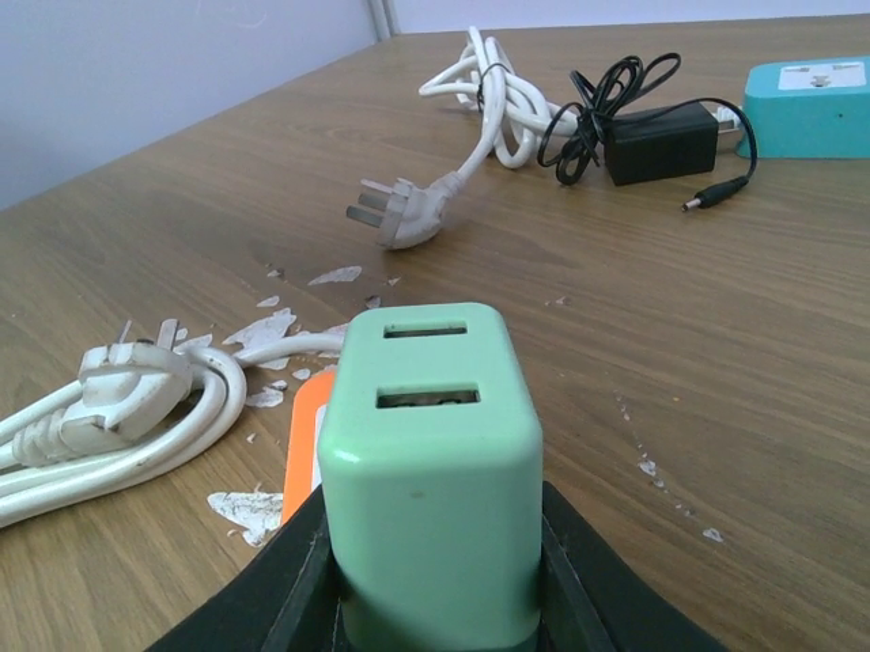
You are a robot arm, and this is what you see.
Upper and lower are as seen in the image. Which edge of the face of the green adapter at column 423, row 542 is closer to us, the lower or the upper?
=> the upper edge
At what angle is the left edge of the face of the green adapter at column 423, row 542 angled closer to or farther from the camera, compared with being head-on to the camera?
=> 2° farther from the camera
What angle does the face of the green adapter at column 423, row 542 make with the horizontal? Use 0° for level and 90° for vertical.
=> 71°
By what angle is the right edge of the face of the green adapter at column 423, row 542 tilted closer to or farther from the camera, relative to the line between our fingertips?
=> 0°
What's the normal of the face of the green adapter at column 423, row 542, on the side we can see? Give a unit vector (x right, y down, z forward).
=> (-0.01, 0.35, -0.94)
